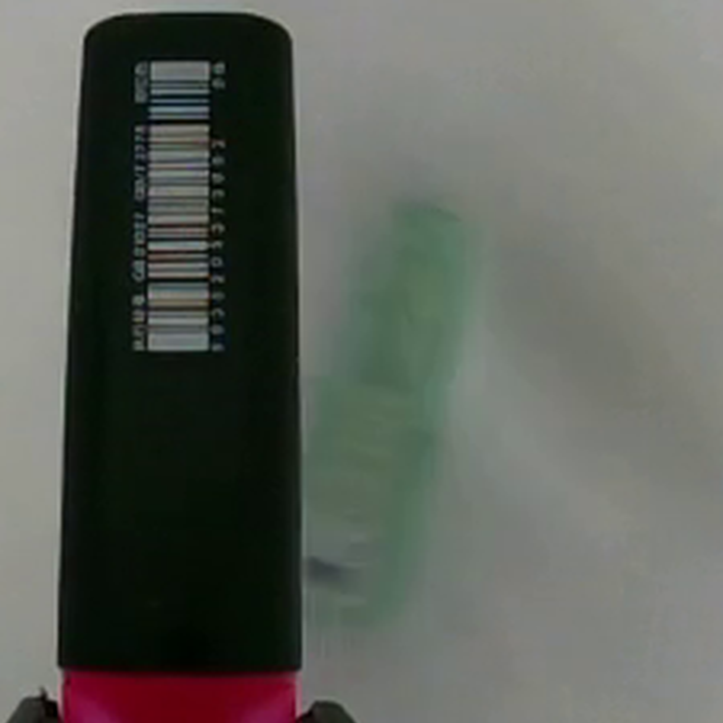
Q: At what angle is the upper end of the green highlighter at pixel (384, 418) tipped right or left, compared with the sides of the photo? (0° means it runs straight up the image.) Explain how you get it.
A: Ends: upper (421, 202); lower (347, 627)
Result: Right by 10 deg
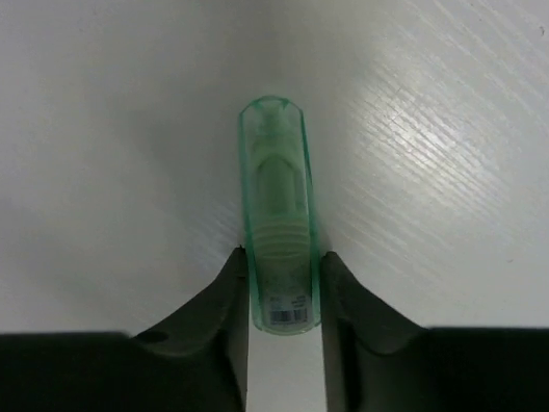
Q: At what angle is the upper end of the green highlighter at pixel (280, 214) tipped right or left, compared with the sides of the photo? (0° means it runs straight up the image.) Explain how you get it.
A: Ends: upper (270, 95); lower (291, 334)
Result: Left by 5 deg
